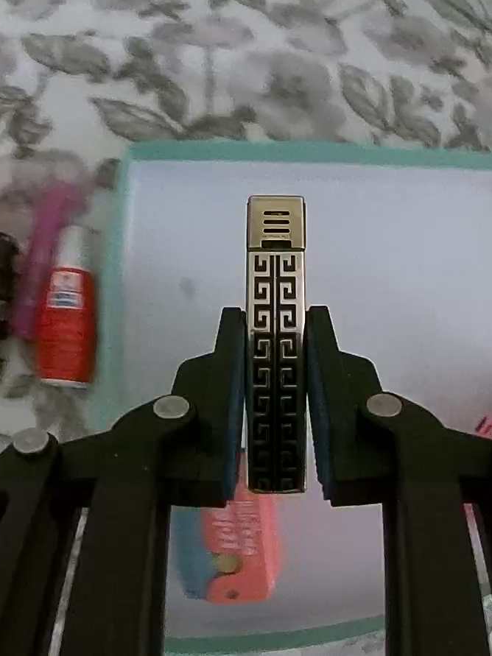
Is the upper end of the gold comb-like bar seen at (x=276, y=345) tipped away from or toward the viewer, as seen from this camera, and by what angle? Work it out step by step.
Ends: upper (x=273, y=196); lower (x=279, y=492)
Axis, lower to upper (right, down, forward): (-0.01, -1.00, 0.06)
Result: 1 degree away from the viewer
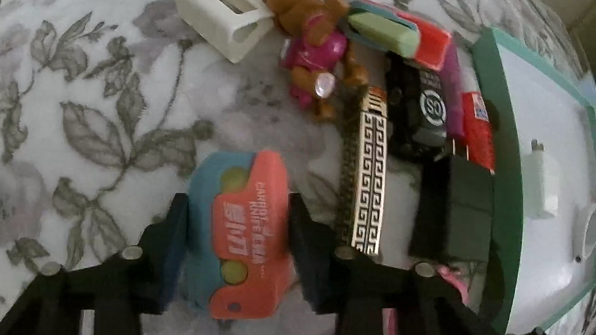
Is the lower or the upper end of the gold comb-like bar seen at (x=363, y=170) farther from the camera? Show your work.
Ends: lower (x=354, y=254); upper (x=364, y=86)
Axis, upper to lower (right, down, forward): (-0.12, 0.96, -0.24)
Result: the upper end
